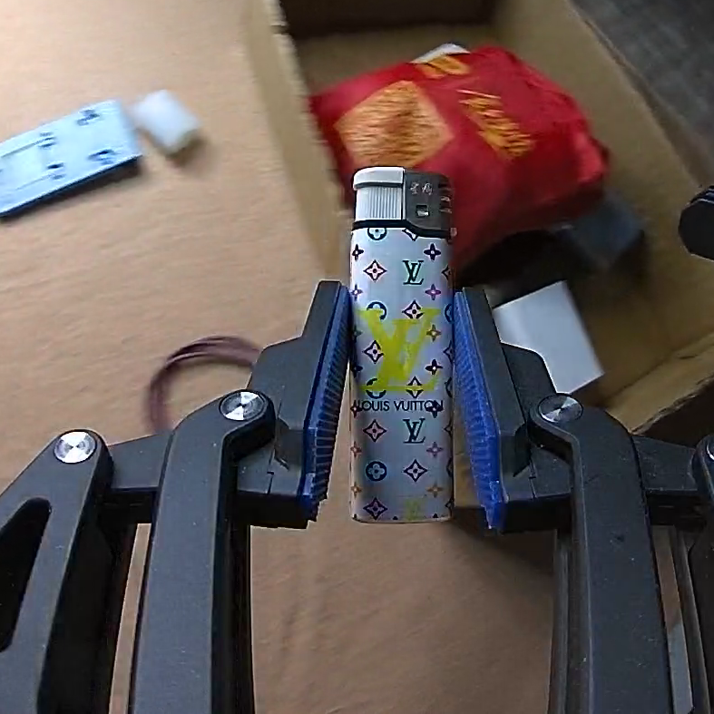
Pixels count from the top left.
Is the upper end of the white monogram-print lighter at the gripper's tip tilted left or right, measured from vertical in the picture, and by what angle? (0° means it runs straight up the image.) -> 0°
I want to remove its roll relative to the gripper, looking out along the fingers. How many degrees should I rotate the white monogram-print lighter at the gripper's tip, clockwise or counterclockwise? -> 0°
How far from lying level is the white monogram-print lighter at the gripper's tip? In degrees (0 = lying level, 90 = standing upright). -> 16°
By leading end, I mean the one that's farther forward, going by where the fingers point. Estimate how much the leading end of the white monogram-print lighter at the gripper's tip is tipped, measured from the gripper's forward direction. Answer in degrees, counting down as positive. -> -56
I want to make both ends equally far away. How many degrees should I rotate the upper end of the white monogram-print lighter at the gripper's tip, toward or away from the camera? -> turn it 2° away from the camera
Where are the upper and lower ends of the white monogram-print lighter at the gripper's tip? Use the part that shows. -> <403, 166> and <403, 523>
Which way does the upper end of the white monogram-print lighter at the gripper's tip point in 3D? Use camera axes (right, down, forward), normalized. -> (0.01, -1.00, -0.05)
